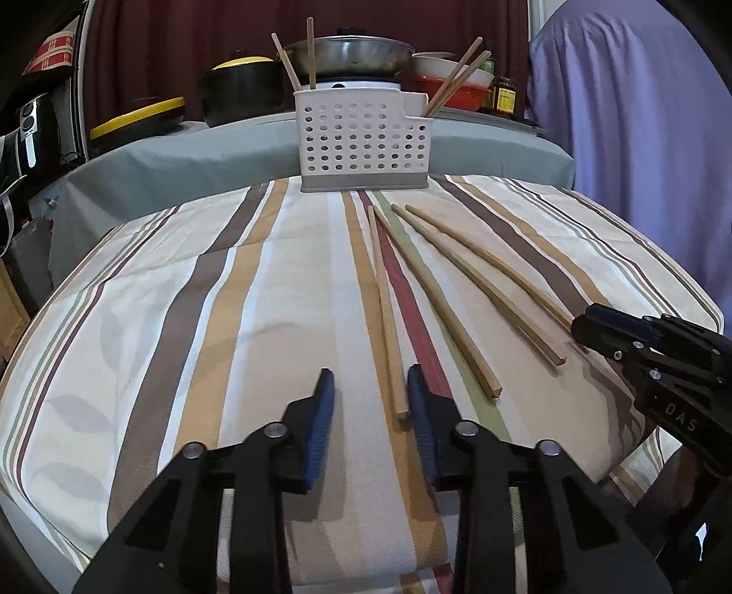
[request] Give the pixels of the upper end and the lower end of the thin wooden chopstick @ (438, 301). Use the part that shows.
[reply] (373, 209) and (497, 396)
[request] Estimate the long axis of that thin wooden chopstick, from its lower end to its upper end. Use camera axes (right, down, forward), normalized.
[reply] x=-0.21, y=-0.59, z=0.78
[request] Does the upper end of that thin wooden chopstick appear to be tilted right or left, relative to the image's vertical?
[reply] Left
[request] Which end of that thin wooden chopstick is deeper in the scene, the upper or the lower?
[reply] Upper
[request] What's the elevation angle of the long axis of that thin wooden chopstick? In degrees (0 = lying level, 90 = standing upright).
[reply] 2°
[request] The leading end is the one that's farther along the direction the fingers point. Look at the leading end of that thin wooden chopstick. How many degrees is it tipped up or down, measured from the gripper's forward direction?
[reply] Up by 24°
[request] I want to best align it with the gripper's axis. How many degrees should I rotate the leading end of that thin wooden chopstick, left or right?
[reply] Turn it right by 13°
